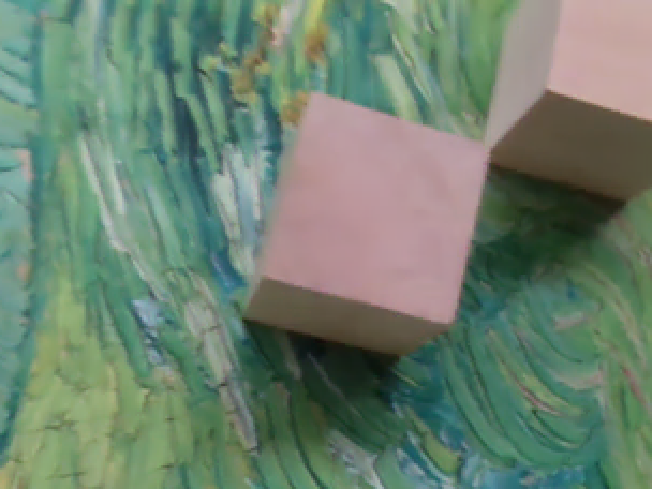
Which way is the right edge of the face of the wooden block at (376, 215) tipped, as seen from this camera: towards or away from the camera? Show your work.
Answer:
Normal (right, down, forward): [0.19, -0.26, -0.95]
Result: away from the camera
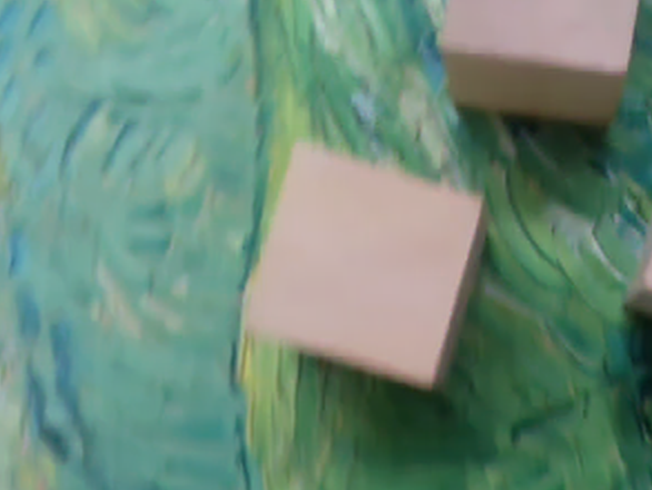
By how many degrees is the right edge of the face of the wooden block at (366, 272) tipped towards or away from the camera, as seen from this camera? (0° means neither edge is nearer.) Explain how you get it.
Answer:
Normal (right, down, forward): [-0.19, -0.17, -0.97]
Result: towards the camera by 9°
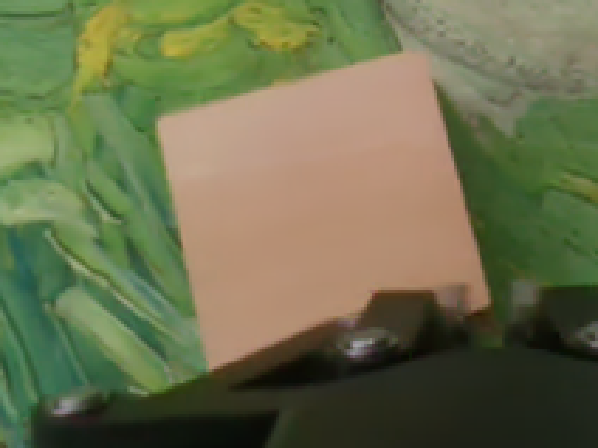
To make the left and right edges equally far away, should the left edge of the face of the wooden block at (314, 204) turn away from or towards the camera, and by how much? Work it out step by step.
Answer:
Normal (right, down, forward): [-0.13, -0.01, -0.99]
Result: turn it towards the camera by 7°
